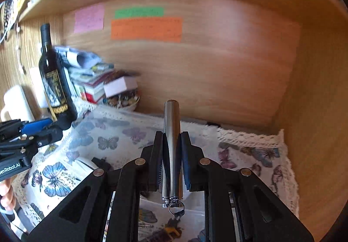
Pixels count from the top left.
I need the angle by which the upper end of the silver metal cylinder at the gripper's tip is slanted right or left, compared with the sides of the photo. 0 degrees
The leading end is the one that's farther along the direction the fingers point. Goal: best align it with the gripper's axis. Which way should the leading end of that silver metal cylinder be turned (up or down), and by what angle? turn it down by 33 degrees
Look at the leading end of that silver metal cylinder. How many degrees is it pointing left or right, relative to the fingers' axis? 0 degrees
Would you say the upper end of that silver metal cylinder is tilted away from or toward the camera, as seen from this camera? away
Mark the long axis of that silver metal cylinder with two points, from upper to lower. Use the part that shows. (172,100) and (172,207)
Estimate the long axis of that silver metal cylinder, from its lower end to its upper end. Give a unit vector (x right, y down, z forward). (-0.01, -0.82, 0.57)
